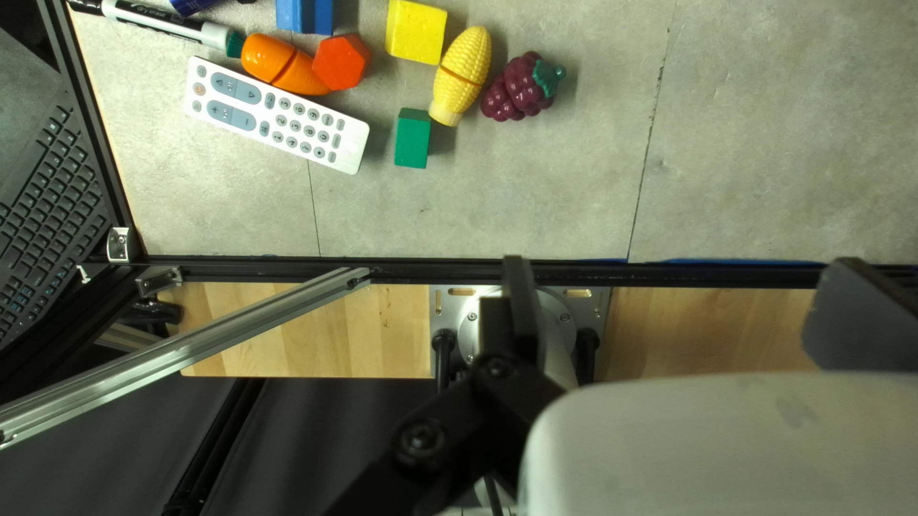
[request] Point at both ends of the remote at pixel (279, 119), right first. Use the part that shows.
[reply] (364, 152) and (182, 81)
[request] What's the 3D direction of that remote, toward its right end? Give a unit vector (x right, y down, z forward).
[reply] x=0.93, y=0.35, z=0.15
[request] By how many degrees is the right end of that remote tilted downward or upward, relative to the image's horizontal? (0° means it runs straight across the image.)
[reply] 22° downward
